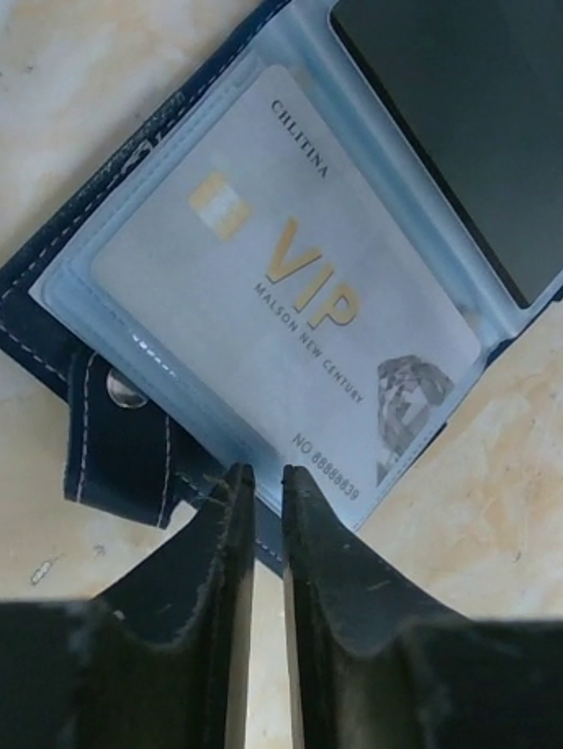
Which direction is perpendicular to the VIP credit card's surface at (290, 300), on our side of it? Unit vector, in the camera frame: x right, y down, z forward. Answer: x=0.45, y=0.16, z=-0.88
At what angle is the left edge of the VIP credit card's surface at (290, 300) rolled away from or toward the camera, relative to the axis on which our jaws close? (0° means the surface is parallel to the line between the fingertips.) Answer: 25° toward
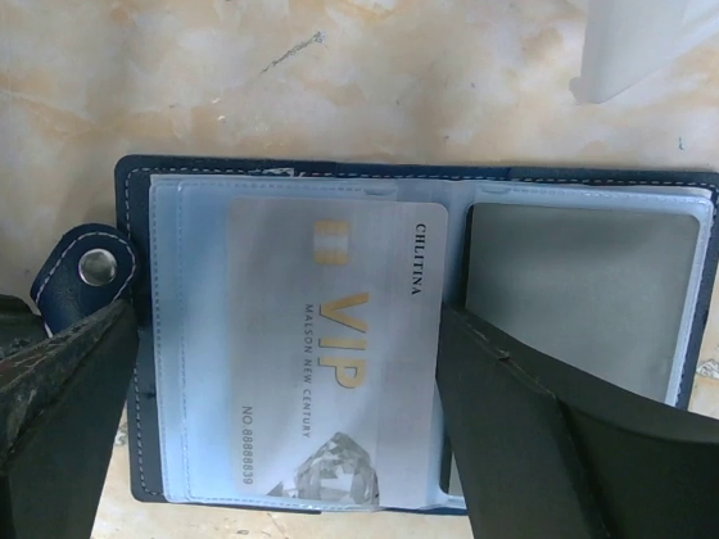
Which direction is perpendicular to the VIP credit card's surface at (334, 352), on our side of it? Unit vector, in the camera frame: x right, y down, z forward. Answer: x=0.01, y=0.25, z=-0.97
